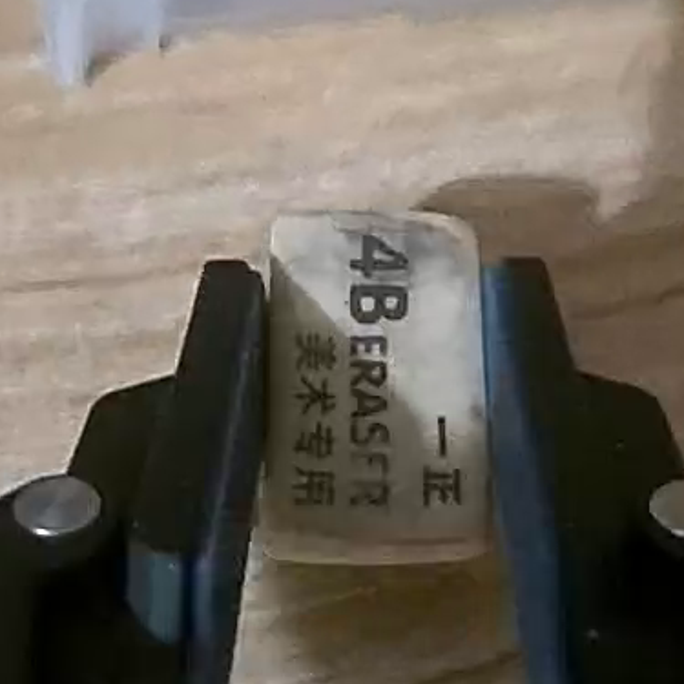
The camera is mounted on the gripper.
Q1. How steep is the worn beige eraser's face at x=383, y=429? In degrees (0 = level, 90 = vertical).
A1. 11 degrees

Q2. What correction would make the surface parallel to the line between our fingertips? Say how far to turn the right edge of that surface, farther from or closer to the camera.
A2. 0 degrees

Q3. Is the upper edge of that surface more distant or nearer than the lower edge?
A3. more distant

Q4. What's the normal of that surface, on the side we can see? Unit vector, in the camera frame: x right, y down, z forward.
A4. (-0.01, -0.22, -0.98)

